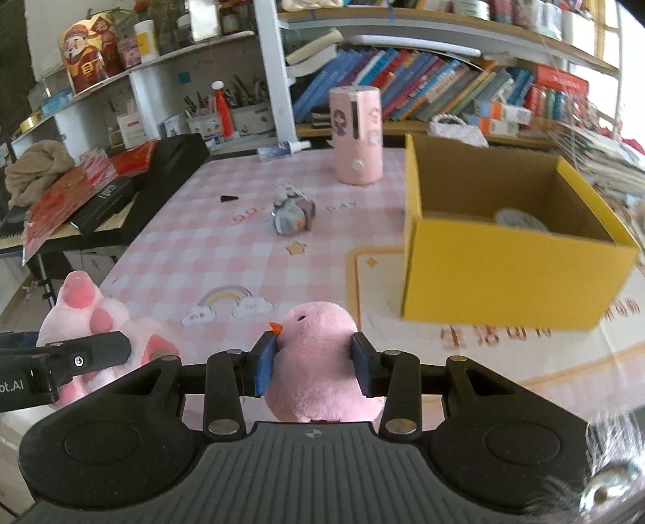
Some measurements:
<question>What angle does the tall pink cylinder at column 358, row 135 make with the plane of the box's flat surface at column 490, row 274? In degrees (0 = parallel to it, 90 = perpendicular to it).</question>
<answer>2 deg.</answer>
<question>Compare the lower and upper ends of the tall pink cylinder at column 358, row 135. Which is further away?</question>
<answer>Lower.</answer>
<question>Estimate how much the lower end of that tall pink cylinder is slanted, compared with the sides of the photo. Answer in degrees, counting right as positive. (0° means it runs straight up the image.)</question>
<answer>5</answer>
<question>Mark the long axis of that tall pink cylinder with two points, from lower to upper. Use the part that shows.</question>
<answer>column 362, row 185 and column 353, row 85</answer>
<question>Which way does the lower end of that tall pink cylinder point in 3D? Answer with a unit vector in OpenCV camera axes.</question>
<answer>[0.12, 0.76, 0.64]</answer>
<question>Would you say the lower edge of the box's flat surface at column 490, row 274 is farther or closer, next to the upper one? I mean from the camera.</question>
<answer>Farther.</answer>
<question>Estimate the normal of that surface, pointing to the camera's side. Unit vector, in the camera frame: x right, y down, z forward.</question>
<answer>[-0.20, 0.67, -0.71]</answer>
